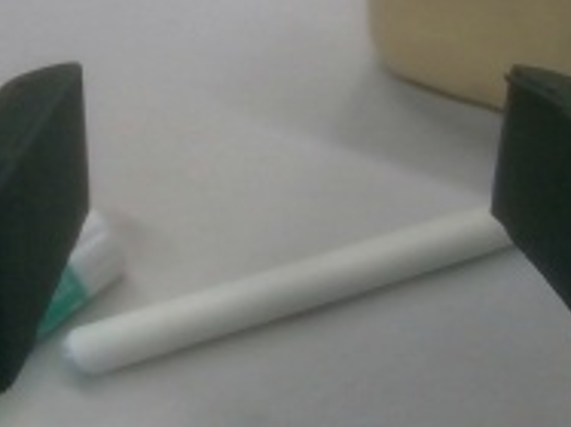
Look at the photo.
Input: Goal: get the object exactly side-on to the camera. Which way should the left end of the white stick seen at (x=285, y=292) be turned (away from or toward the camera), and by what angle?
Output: turn it 7 degrees away from the camera
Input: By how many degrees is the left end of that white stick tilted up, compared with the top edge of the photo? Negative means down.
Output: -17
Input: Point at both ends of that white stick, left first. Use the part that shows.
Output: (x=64, y=360) and (x=503, y=223)
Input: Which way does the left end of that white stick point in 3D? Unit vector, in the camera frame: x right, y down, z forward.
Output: (-0.95, 0.28, -0.14)
